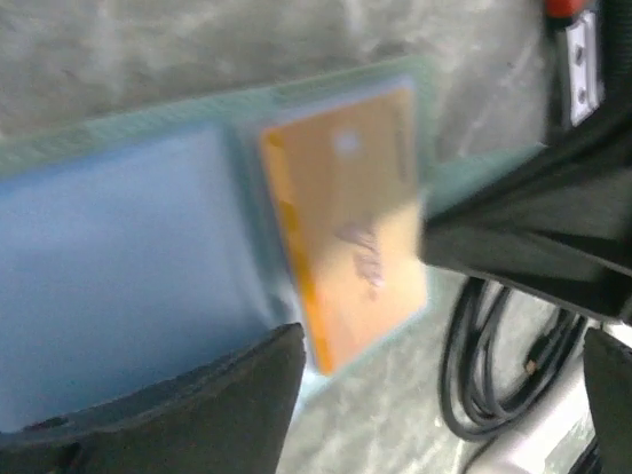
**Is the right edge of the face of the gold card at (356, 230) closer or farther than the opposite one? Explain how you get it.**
Normal (right, down, forward): (0.60, 0.22, -0.77)
Result: farther

